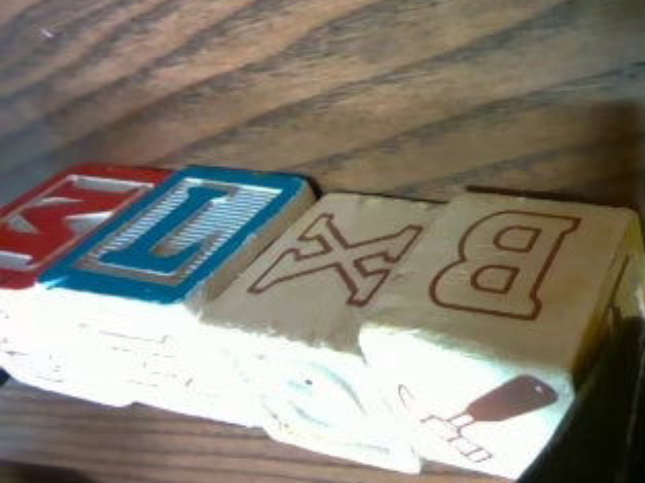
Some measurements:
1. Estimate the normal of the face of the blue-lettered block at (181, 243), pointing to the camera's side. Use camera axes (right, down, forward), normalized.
(-0.36, -0.71, -0.60)
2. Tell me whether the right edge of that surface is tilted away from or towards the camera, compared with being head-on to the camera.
towards
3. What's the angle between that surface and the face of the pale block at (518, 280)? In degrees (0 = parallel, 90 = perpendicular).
5 degrees
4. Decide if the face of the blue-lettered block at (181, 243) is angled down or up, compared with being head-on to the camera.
up
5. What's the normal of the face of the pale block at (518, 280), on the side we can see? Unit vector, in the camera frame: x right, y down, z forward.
(-0.30, -0.77, -0.57)
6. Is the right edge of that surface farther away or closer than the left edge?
closer
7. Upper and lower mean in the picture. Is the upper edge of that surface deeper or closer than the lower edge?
deeper
